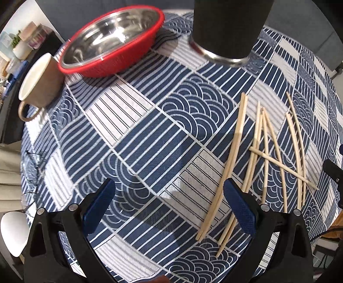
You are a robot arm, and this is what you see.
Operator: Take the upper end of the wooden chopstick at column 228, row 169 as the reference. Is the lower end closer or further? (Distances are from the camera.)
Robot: closer
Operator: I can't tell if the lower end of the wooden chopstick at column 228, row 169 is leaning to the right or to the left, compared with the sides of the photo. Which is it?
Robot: left
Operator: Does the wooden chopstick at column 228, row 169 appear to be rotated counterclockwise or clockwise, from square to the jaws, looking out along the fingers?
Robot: CW
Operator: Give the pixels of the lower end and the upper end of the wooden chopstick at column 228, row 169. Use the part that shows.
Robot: column 197, row 241 and column 245, row 92
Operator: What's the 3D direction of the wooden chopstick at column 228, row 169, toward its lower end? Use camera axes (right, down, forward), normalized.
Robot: x=-0.37, y=0.91, z=-0.20
